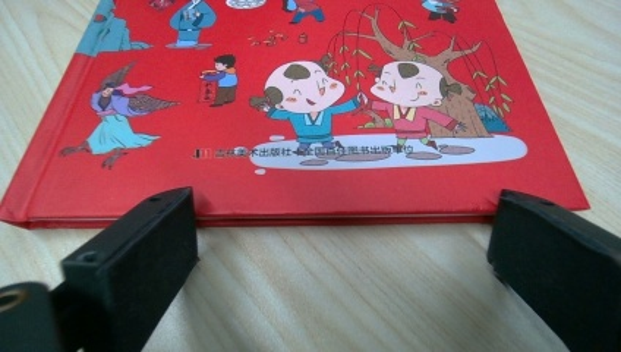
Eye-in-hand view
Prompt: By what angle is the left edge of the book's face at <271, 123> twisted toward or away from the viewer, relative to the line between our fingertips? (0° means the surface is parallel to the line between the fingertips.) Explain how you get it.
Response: Normal (right, down, forward): x=-0.03, y=-0.45, z=-0.89
Line between the fingertips: x=1.00, y=0.01, z=0.01
Result: 2 degrees away

